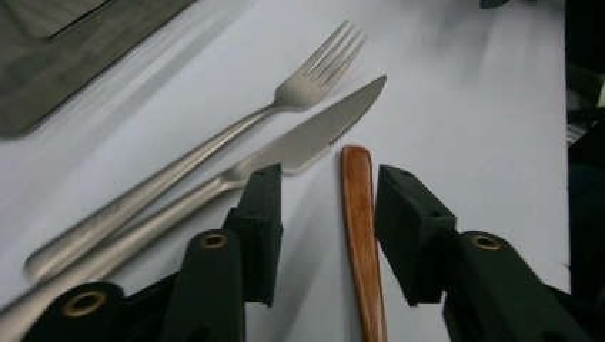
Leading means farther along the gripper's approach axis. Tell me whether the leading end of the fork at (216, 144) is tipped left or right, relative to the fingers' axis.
right
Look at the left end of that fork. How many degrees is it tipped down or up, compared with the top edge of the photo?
34° down
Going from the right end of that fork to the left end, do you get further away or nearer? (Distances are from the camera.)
nearer
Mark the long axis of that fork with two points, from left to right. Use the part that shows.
(28, 273) and (368, 41)
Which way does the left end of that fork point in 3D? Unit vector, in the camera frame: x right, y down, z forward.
(-0.68, 0.58, -0.44)
